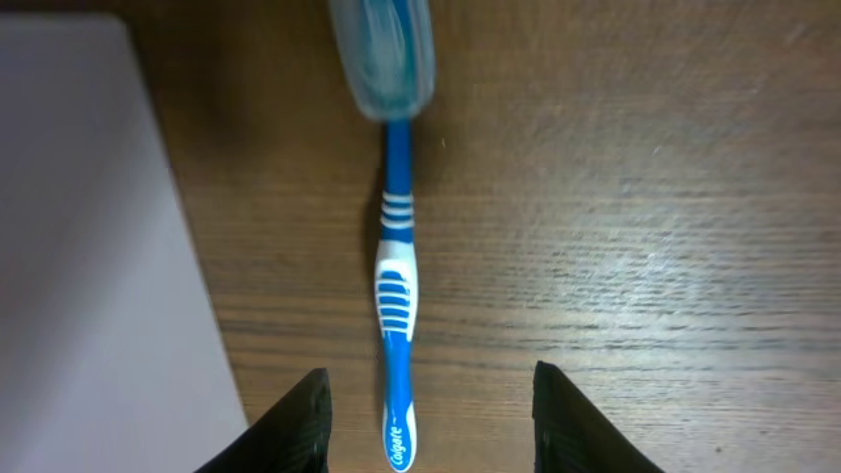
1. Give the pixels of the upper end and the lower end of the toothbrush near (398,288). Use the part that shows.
(397,121) and (399,471)
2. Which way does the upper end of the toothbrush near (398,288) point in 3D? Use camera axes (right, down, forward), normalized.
x=0.02, y=-0.88, z=-0.47
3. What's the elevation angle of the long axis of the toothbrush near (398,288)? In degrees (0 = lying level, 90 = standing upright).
1°.
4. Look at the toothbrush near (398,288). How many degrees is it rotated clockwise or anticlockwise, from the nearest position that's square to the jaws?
1° clockwise.
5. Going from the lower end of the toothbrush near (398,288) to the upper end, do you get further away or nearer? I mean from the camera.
Nearer.
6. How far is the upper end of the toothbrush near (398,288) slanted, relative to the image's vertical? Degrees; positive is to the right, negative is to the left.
0
